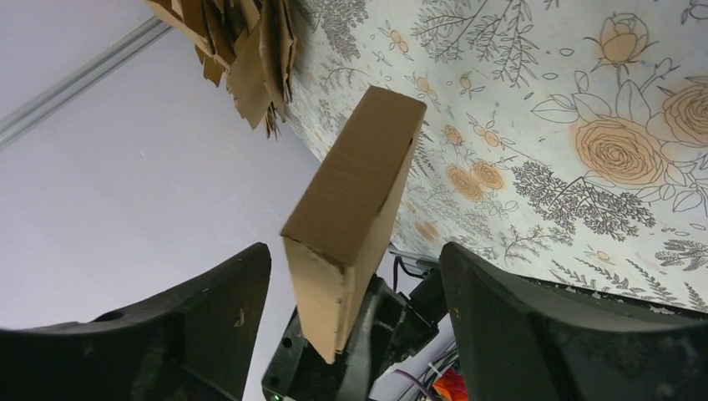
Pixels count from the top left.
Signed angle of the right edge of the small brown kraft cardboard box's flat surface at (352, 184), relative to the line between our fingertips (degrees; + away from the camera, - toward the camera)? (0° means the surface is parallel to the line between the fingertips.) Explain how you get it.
Normal (right, down, forward): [0.02, -0.50, -0.87]
Line between the fingertips: [1.00, -0.01, -0.02]
Result: 2

